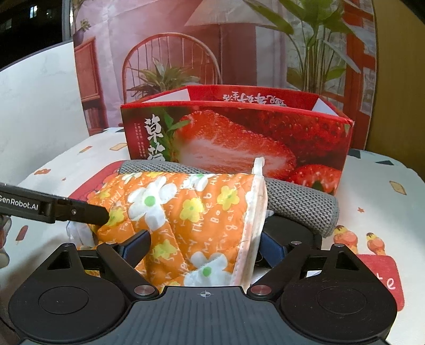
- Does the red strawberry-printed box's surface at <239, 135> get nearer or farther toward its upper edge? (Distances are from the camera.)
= nearer
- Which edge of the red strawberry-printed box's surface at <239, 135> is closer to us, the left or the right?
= right
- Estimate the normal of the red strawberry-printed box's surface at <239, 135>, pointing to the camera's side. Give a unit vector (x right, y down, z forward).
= (-0.33, 0.47, -0.82)
